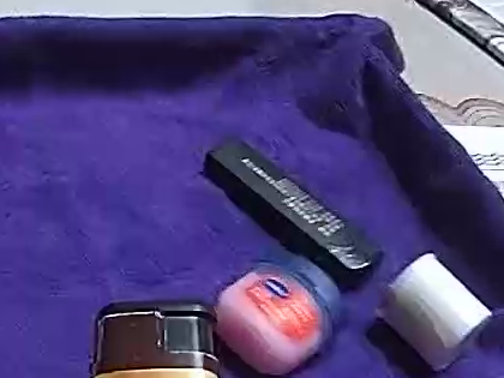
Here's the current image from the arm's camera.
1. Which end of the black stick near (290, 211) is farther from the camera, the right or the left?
left
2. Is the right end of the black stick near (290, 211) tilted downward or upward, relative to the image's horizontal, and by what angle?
39 degrees down
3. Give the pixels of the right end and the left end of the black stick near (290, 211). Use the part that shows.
(368, 276) and (211, 148)
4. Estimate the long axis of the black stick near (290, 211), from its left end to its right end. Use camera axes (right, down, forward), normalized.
(0.71, 0.58, -0.40)
